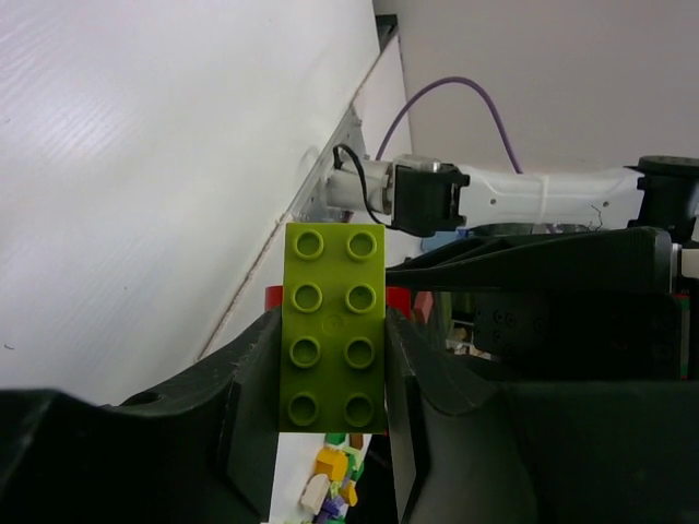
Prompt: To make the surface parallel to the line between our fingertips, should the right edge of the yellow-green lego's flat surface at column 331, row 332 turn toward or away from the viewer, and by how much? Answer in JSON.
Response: {"turn": "toward", "degrees": 2}

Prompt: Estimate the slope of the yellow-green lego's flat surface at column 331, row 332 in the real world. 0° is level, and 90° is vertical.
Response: 68°

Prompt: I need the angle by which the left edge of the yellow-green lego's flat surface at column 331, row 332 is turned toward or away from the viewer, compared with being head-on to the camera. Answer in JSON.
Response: {"direction": "none", "degrees": 0}

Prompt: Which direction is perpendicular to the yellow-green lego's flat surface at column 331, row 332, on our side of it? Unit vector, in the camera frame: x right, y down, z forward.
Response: x=0.03, y=-0.18, z=-0.98

